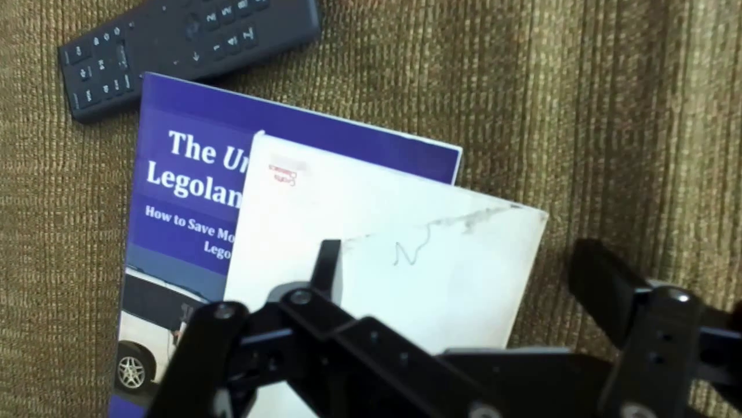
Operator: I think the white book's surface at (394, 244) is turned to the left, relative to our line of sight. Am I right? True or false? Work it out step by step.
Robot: Normal (right, down, forward): [-0.32, 0.04, -0.95]
Result: True.
